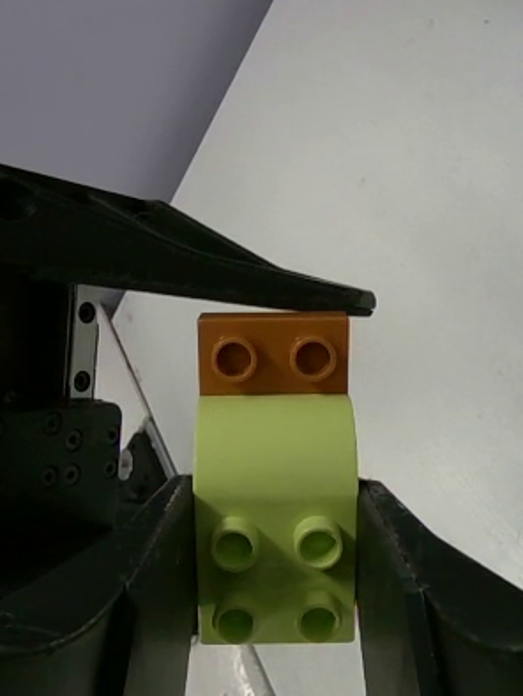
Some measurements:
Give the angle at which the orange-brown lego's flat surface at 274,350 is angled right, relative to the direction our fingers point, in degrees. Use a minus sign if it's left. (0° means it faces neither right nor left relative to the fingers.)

4

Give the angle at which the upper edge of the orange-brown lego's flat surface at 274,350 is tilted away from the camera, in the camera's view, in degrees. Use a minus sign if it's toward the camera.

-6

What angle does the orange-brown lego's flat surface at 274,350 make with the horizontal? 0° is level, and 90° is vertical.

55°

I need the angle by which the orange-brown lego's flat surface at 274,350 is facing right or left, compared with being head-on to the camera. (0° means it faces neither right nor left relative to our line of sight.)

2° right

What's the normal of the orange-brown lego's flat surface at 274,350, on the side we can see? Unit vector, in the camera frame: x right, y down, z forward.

x=0.01, y=0.10, z=-0.99

